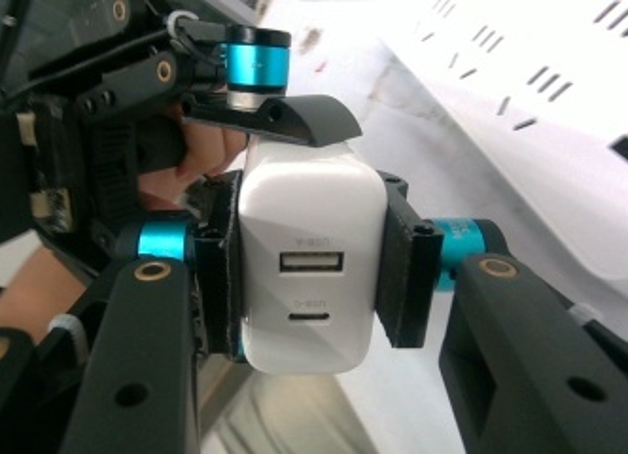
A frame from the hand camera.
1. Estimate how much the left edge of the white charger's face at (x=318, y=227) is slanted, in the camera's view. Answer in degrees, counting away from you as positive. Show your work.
Normal (right, down, forward): x=0.11, y=0.33, z=-0.94
Result: -7
